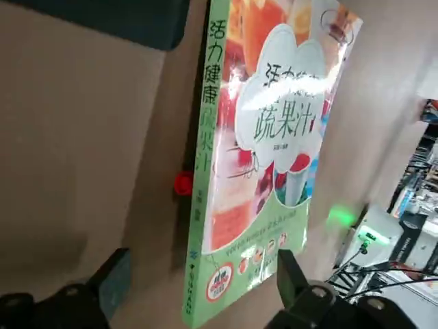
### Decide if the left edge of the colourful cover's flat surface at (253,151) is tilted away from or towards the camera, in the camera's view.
towards

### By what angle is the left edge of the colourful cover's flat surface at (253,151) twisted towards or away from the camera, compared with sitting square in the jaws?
49 deg towards

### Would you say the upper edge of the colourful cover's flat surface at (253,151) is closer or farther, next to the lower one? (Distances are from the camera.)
closer

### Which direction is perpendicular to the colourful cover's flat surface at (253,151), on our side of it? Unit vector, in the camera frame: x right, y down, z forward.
[0.75, 0.25, -0.62]

